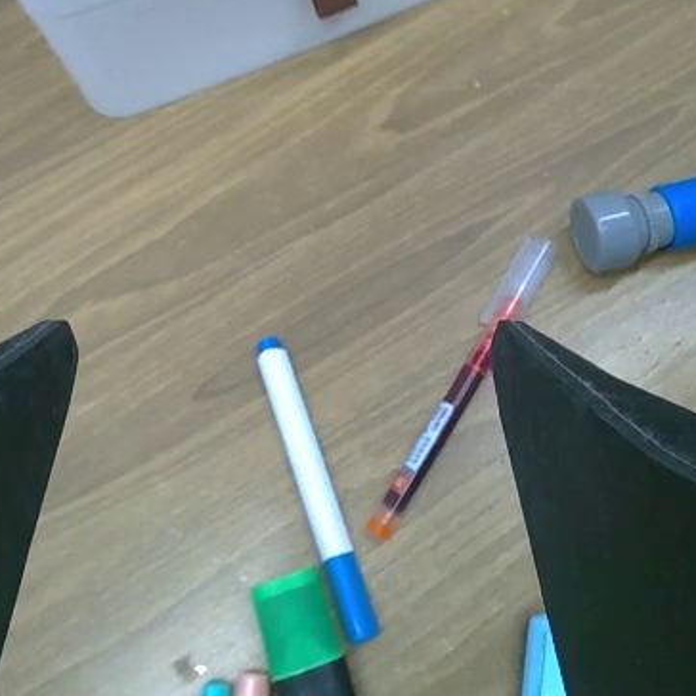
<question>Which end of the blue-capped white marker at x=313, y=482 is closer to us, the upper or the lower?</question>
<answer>Lower</answer>
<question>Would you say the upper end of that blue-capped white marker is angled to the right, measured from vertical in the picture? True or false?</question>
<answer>False</answer>
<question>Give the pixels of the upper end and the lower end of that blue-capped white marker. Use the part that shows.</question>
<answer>x=266, y=338 and x=365, y=642</answer>
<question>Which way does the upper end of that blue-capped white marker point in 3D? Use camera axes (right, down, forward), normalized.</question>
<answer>[-0.33, -0.89, 0.32]</answer>
